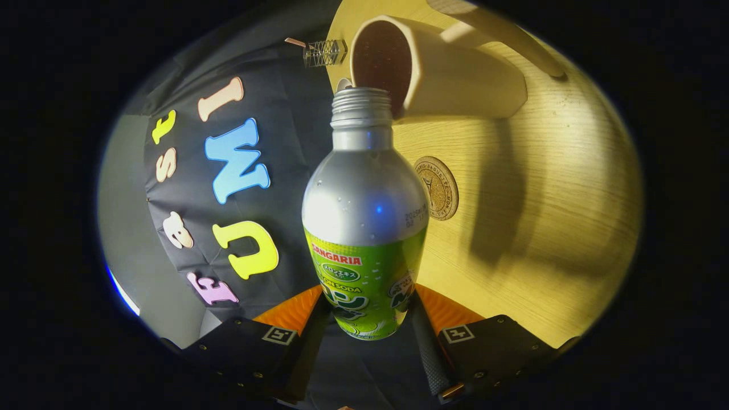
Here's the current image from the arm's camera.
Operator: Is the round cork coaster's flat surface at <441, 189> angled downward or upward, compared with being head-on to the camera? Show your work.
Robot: Normal (right, down, forward): (-0.91, 0.31, -0.27)
Result: downward
